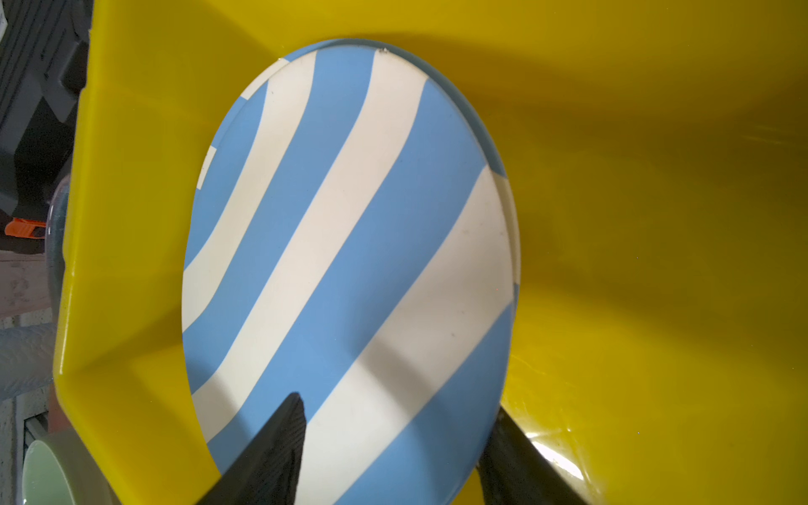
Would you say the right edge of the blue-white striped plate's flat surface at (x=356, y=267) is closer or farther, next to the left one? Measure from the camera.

Closer

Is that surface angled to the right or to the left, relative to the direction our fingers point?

To the left

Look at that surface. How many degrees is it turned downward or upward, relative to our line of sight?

0°

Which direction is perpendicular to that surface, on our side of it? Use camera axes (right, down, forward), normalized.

(-0.50, -0.03, -0.87)

